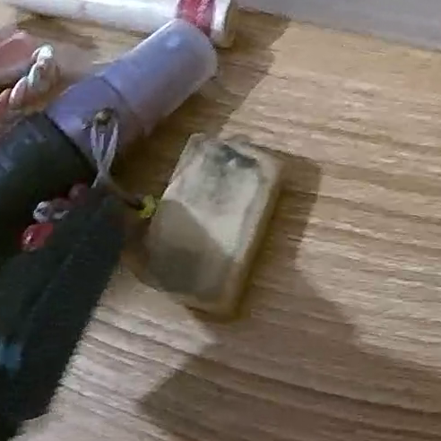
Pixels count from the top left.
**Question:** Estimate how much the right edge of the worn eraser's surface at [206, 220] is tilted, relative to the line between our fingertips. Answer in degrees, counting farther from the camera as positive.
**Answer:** 3

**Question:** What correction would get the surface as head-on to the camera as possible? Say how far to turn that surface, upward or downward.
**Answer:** turn it down by 18 degrees

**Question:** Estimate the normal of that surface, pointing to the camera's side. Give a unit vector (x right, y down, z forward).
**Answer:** [-0.08, -0.30, -0.95]

